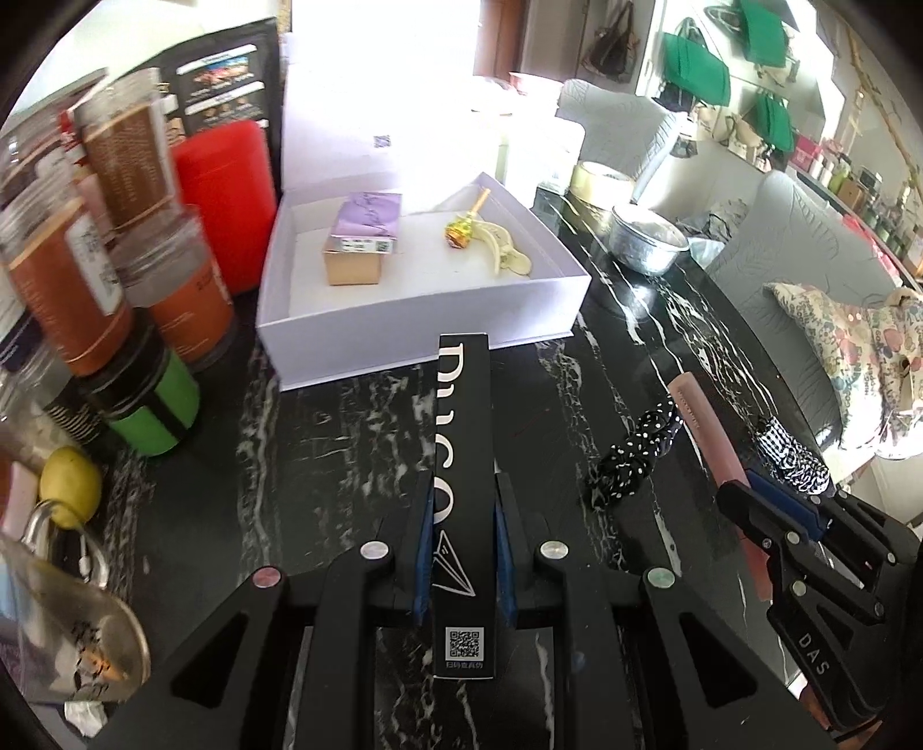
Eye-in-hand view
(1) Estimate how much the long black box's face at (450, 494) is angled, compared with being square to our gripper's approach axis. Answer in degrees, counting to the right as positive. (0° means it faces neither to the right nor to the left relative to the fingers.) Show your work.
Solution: Normal (right, down, forward): x=0.01, y=-0.51, z=-0.86
Fingers: x=-0.02, y=-0.22, z=0.97
Result: -1
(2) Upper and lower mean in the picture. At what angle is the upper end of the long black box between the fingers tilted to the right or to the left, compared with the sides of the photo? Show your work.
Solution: Ends: upper (463, 334); lower (462, 678)
Result: 0 degrees.
